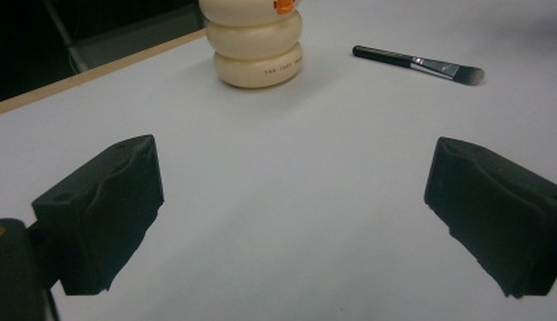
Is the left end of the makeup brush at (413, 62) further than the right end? Yes
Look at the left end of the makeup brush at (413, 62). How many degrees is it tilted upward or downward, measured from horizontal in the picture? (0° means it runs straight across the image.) Up by 12 degrees
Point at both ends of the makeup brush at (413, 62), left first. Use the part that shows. (353, 49) and (482, 78)
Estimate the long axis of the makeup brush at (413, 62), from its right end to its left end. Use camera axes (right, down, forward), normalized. x=-0.74, y=-0.40, z=0.54
